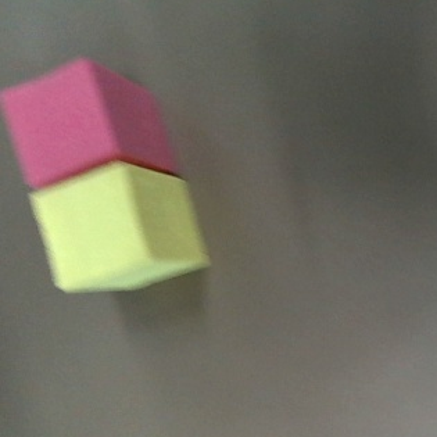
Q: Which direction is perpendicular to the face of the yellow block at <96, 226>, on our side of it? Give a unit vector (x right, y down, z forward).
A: x=-0.50, y=-0.11, z=-0.86
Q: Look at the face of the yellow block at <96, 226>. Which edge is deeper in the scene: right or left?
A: Left.
